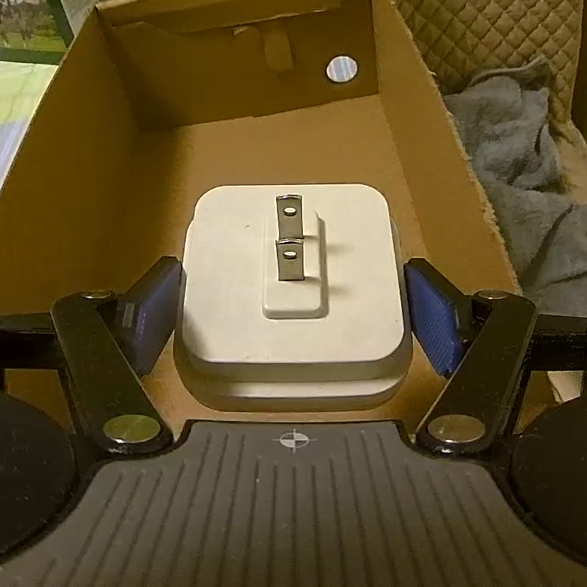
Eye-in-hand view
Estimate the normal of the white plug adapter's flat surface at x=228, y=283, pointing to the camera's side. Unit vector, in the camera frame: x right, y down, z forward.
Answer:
(-0.03, -0.55, -0.84)
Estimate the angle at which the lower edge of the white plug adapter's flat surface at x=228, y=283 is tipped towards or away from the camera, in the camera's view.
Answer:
Towards by 34 degrees.
